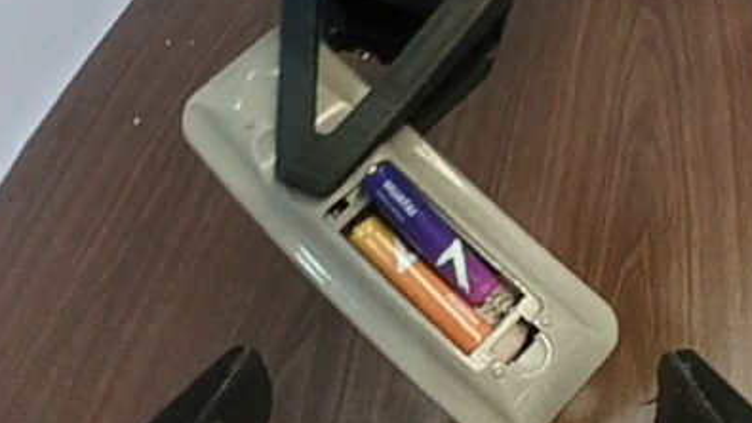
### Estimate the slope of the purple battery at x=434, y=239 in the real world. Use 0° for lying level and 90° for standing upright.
35°

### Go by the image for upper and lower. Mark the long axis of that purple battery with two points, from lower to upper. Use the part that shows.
x=498, y=306 and x=373, y=170

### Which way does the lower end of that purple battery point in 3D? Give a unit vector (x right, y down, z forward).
x=0.66, y=0.75, z=-0.07

